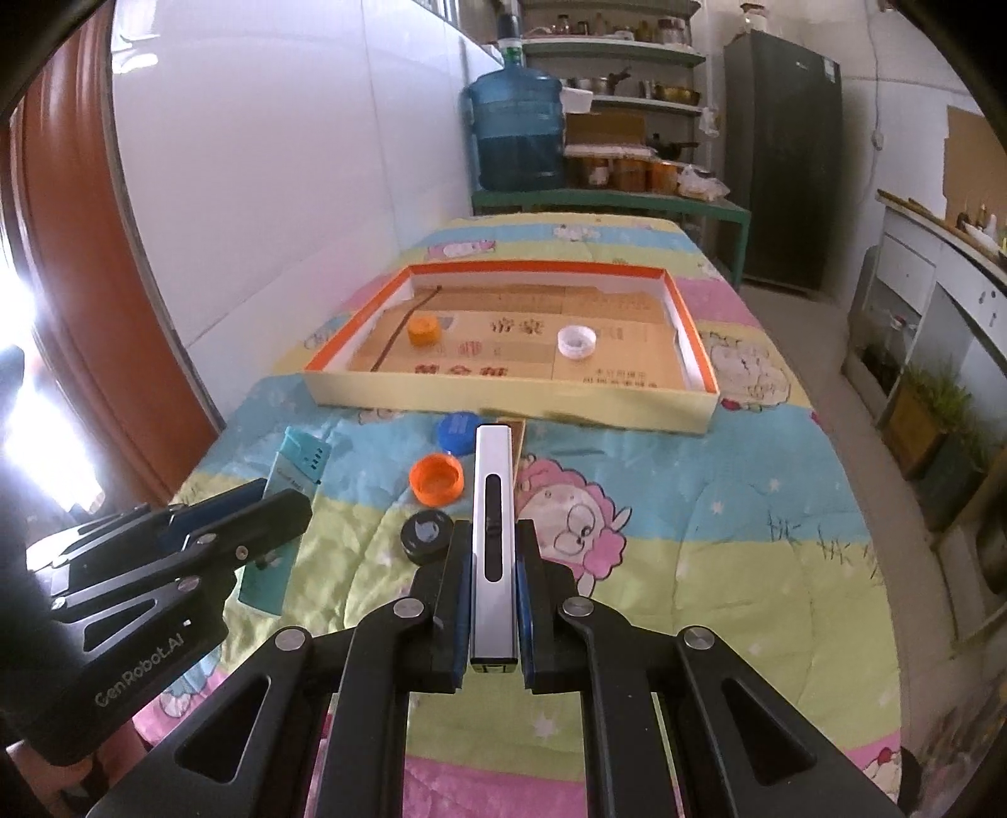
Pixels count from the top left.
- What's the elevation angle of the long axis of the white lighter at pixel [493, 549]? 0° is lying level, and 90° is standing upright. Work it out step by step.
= Ends: upper [494, 425]; lower [492, 672]
Axis, lower to upper (right, down, forward): (-0.01, -0.73, 0.68)
Up: (-0.07, -0.76, -0.64)
Result: 7 degrees.
